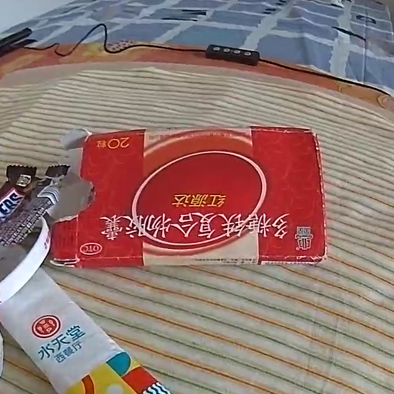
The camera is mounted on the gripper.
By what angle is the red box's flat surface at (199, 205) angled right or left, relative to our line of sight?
0 degrees
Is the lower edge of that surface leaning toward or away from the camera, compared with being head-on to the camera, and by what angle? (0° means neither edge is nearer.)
17 degrees toward
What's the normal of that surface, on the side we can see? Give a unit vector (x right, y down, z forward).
(-0.01, -0.31, -0.95)
